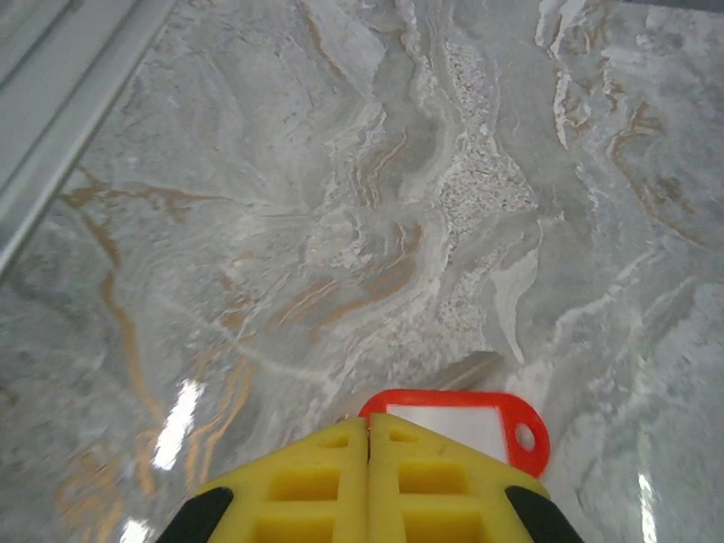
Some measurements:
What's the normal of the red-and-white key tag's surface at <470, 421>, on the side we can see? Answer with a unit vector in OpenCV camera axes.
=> x=0.04, y=-0.50, z=-0.87
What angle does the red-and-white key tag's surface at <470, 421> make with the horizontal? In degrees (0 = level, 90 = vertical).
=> 3°
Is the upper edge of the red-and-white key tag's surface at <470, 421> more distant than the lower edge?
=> yes
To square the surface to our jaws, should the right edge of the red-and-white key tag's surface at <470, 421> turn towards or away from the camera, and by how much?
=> turn it 3° towards the camera
